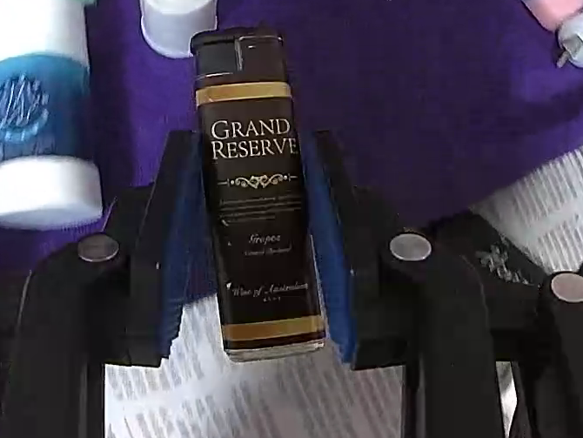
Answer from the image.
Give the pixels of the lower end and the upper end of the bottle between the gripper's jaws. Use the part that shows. <268, 358> and <243, 28>
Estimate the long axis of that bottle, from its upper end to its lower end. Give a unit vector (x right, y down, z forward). (0.09, 0.99, -0.07)
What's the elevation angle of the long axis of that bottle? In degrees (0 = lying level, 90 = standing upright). 3°
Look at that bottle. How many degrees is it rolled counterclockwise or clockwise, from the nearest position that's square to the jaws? 5° CCW
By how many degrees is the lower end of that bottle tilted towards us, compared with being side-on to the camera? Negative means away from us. 8
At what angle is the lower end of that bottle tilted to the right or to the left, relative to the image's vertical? 4° right
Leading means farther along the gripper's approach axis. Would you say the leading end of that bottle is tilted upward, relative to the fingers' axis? yes
